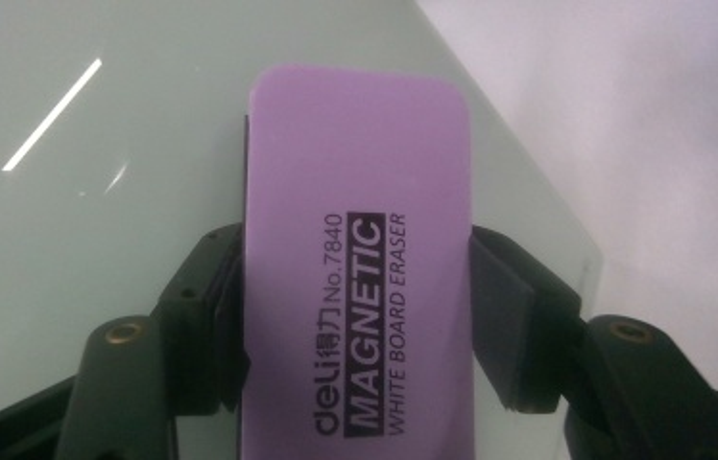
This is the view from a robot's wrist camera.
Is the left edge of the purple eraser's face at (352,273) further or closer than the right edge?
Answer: closer
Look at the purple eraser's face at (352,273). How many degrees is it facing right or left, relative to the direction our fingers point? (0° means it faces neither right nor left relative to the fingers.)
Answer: right by 7 deg
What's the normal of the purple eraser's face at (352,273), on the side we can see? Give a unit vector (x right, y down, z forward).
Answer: x=0.23, y=-0.05, z=-0.97
